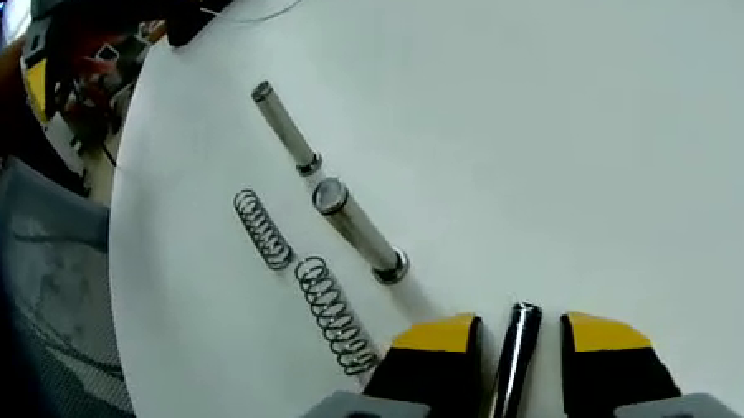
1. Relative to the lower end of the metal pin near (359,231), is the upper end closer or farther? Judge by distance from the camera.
Closer
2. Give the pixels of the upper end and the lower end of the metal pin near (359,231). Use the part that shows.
(319,182) and (401,277)
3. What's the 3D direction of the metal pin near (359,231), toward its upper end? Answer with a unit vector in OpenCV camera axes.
[-0.36, -0.50, -0.79]
